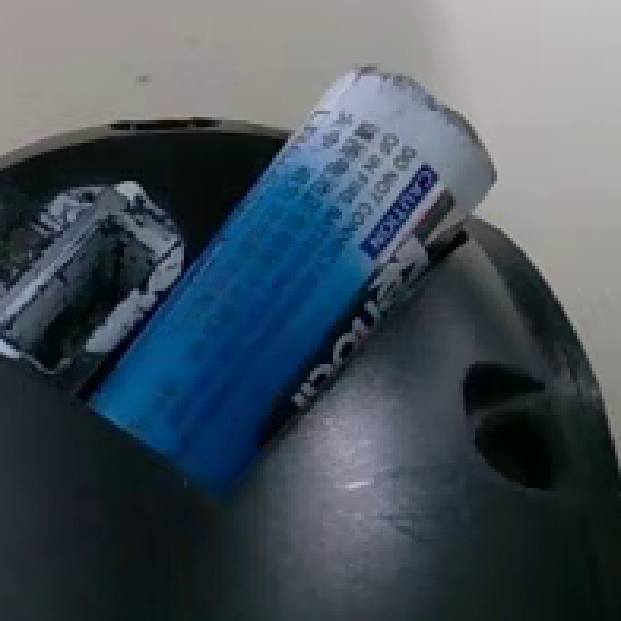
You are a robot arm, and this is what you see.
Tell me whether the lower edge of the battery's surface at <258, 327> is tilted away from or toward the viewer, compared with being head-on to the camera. Toward.
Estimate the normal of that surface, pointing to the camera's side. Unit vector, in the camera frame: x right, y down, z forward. x=0.23, y=-0.45, z=-0.87
